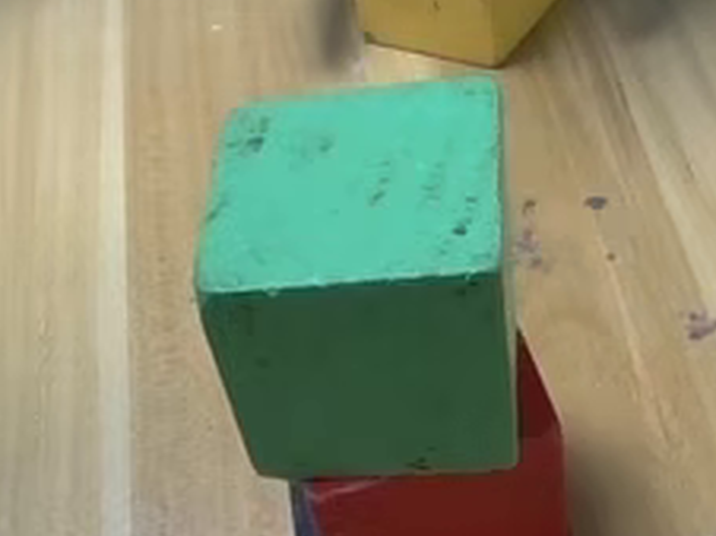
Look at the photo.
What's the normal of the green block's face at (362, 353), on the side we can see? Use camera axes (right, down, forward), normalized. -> (-0.03, 0.66, -0.75)
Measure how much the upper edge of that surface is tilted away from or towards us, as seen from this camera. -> Towards by 45°.
